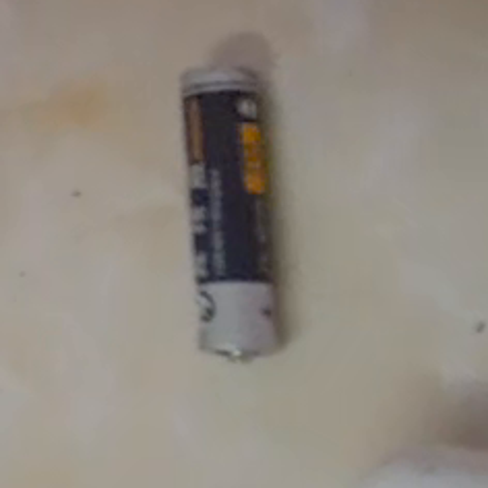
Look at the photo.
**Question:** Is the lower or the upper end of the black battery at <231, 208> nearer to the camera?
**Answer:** Lower.

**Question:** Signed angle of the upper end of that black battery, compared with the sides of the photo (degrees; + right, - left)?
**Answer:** -4

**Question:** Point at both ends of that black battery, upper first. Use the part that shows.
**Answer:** <219, 59> and <243, 360>

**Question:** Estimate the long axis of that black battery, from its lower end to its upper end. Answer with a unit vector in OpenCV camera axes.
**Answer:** x=-0.04, y=-0.99, z=0.13

